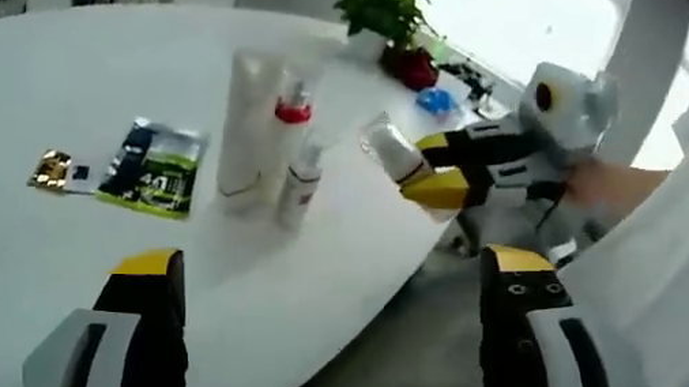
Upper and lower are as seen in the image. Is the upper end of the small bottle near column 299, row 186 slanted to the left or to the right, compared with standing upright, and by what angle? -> 3° left
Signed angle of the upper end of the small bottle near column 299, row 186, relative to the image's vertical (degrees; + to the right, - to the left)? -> 18
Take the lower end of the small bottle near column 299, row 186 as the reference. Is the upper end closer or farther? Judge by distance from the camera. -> Closer
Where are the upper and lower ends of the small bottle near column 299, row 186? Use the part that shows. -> column 313, row 144 and column 285, row 228
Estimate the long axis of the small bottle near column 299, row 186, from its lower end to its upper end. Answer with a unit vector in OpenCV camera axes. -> x=0.33, y=-0.73, z=-0.60
